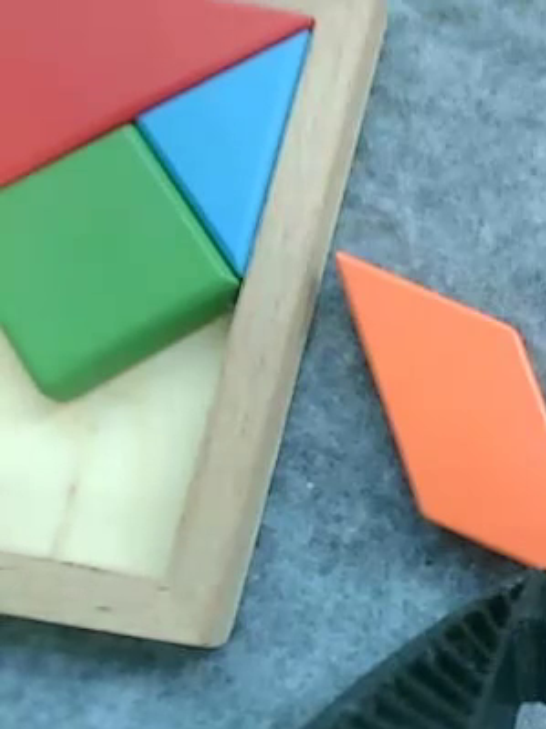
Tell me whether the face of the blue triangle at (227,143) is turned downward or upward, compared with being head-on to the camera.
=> Upward.
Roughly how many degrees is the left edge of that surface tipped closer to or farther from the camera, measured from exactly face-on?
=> Farther from the camera by 19 degrees.
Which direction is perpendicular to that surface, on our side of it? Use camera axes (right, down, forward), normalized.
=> (-0.27, -0.29, -0.92)
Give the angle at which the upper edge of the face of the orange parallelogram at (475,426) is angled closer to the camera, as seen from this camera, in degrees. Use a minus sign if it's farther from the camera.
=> -8
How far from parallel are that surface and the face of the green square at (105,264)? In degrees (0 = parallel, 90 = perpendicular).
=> 4 degrees.
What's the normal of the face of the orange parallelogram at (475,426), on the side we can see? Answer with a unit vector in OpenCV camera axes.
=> (-0.29, -0.21, -0.93)
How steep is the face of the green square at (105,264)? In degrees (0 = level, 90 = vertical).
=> 1 degree.
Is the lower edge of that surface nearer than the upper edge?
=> Yes.
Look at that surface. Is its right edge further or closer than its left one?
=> Closer.
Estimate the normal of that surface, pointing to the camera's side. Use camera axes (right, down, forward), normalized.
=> (-0.29, -0.28, -0.92)
